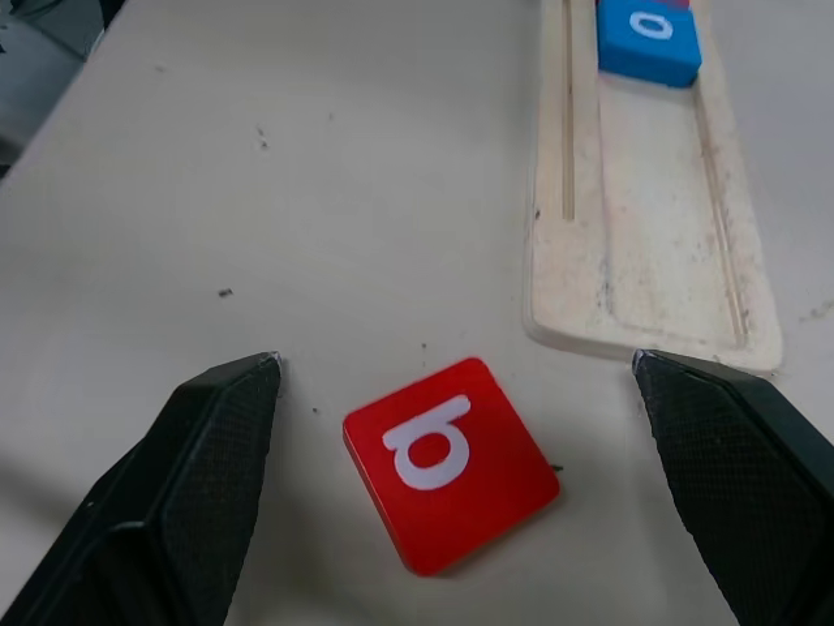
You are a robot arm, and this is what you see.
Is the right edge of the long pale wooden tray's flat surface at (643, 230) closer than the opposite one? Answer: no
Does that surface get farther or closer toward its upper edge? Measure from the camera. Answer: farther
